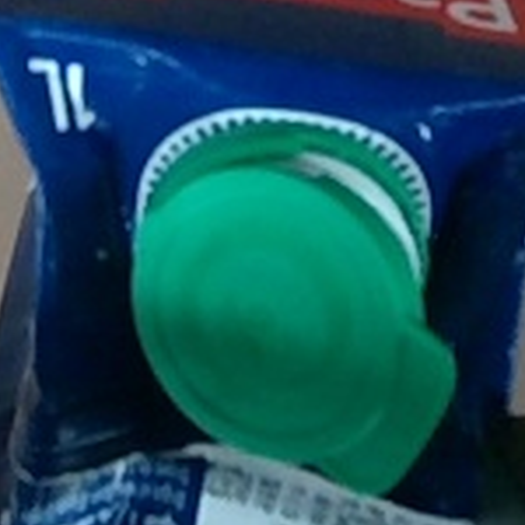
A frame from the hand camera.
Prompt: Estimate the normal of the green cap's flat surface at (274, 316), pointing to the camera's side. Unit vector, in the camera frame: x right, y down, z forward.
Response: x=-0.04, y=0.39, z=-0.92

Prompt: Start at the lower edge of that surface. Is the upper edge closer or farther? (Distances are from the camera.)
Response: Closer.

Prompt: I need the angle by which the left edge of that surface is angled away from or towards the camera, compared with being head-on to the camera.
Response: Away from the camera by 2°.

